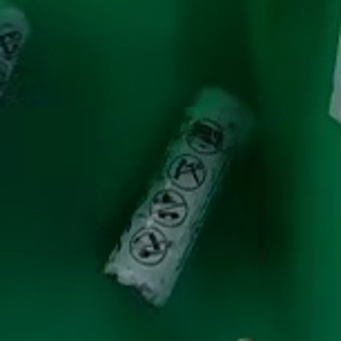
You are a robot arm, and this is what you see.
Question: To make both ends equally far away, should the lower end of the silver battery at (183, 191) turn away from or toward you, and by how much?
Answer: turn it 14 degrees away from me

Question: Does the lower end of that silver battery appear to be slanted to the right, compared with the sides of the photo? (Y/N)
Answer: N

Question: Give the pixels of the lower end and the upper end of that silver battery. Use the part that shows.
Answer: (132, 290) and (232, 95)

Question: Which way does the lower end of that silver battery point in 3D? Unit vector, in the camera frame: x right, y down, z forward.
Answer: (-0.46, 0.85, -0.26)

